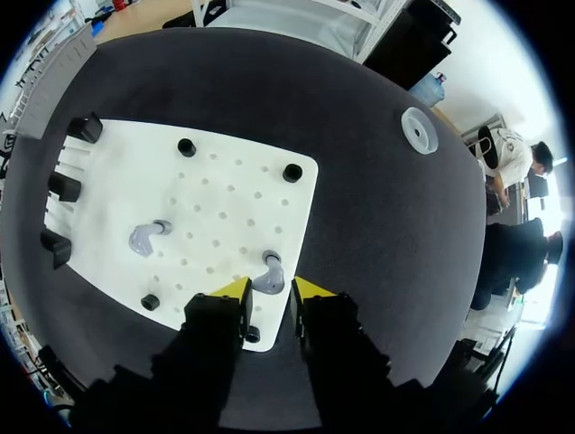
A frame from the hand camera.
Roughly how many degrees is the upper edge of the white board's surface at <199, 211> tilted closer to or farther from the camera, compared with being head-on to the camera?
6° farther from the camera.
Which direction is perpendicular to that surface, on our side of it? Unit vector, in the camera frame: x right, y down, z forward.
x=0.20, y=-0.07, z=-0.98
